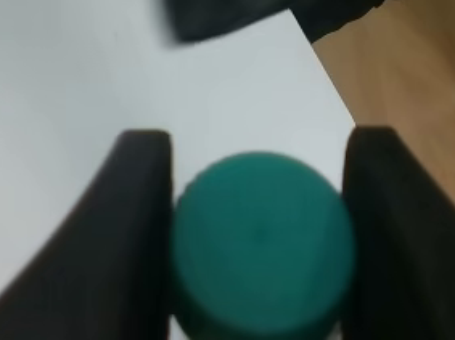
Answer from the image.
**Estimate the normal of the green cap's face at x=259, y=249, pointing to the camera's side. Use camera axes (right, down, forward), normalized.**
[0.11, -0.56, -0.82]

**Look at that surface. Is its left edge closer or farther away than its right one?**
closer

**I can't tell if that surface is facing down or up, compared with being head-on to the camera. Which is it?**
up

